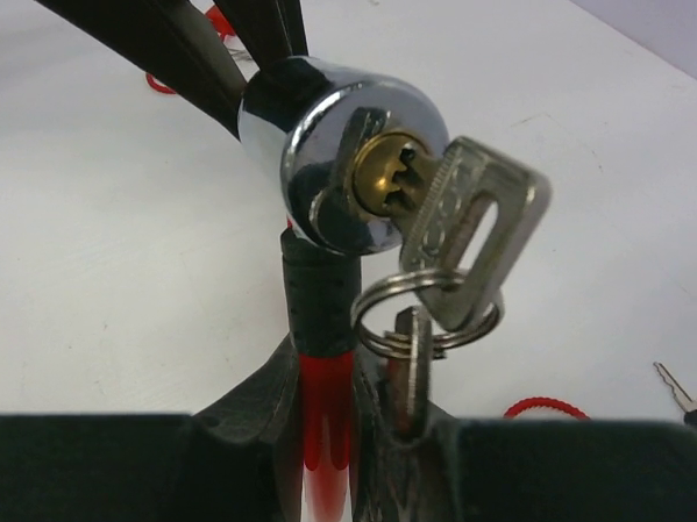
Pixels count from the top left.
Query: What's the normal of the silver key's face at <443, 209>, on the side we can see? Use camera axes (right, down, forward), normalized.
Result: x=-0.74, y=0.01, z=-0.67
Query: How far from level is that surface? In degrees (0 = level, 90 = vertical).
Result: 60 degrees.
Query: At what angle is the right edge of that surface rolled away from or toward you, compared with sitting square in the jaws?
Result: Toward me by 50 degrees.
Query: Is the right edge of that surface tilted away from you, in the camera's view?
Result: No.
